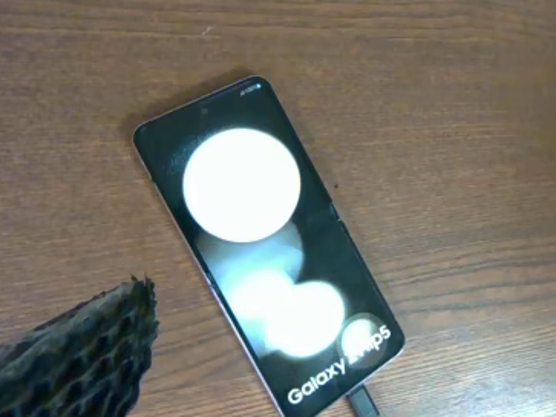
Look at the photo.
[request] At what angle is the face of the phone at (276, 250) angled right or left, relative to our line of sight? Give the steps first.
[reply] Normal (right, down, forward): [0.12, -0.02, -0.99]
Result: 7 degrees right.
